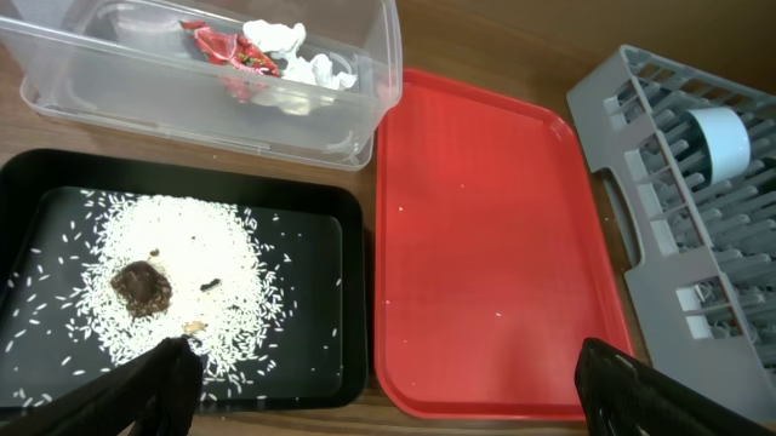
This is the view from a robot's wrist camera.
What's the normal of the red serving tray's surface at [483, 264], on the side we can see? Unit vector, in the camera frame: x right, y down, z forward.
x=0.33, y=-0.44, z=-0.84
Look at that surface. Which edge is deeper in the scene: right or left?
the right edge
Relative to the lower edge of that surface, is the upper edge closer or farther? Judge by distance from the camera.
farther
